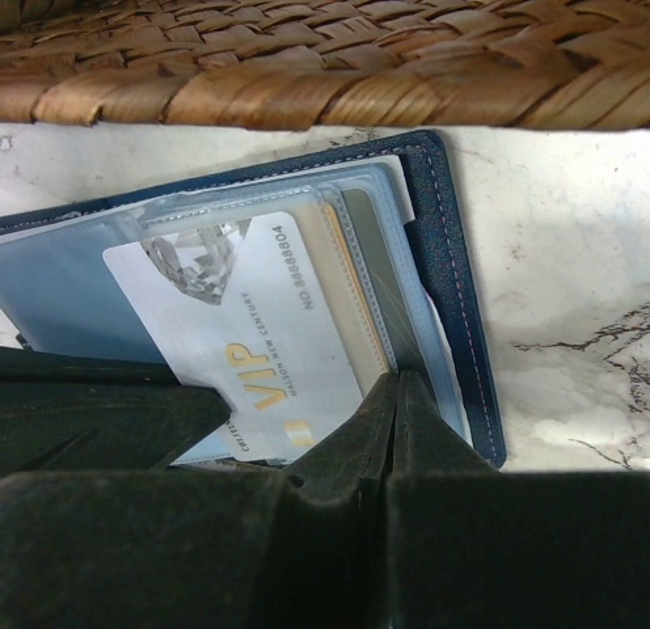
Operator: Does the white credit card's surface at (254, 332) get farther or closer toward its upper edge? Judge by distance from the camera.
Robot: closer
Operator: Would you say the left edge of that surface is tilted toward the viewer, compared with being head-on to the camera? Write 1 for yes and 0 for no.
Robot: 0
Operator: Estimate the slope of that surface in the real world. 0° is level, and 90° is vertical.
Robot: 10 degrees
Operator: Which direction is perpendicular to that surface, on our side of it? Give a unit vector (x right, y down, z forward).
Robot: x=-0.27, y=0.54, z=-0.80
